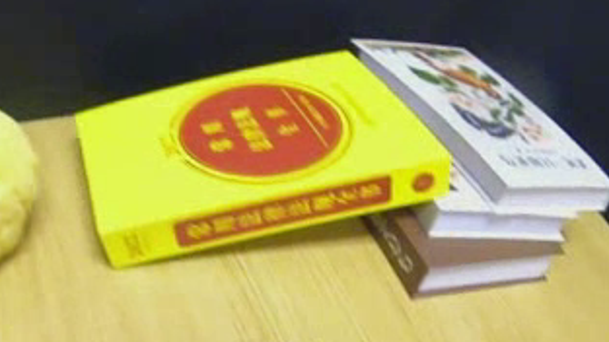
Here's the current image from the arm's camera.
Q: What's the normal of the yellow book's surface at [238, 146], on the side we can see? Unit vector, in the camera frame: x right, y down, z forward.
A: x=-0.05, y=-0.77, z=-0.64
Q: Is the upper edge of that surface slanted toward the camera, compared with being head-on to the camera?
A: no
